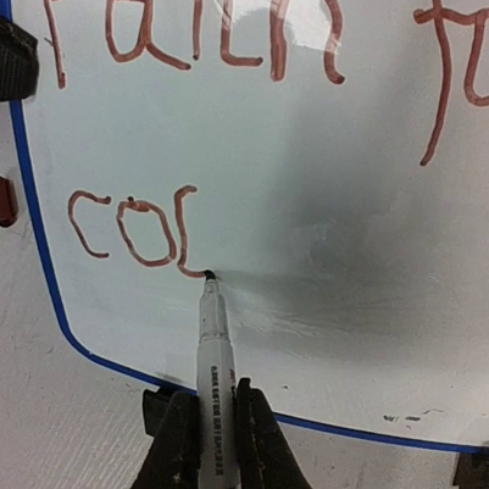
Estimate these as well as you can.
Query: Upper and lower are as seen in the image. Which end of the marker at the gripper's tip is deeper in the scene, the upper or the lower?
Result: The upper end.
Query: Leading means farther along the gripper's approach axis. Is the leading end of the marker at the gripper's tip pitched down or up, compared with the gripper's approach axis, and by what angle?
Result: Down by 2°.
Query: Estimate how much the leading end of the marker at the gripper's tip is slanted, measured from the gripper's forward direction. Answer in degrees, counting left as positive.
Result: 1
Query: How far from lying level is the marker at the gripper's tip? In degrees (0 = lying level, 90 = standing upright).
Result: 35°.
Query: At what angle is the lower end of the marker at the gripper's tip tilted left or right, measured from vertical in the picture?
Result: Right by 2°.
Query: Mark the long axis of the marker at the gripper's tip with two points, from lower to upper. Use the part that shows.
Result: [219, 488] and [212, 271]
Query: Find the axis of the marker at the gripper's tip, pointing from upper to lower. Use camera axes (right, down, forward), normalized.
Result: [0.08, 0.51, -0.86]
